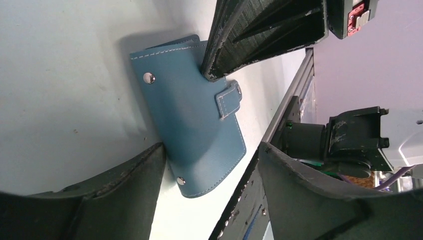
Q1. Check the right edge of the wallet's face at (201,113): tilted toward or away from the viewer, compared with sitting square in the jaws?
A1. Away

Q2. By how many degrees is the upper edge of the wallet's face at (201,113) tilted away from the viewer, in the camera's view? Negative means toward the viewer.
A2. 1

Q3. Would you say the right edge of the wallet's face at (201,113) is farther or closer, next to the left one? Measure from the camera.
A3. Farther

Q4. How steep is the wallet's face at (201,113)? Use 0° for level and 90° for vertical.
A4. 7°

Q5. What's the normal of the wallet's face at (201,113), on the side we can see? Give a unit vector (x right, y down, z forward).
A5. (0.75, 0.01, -0.66)

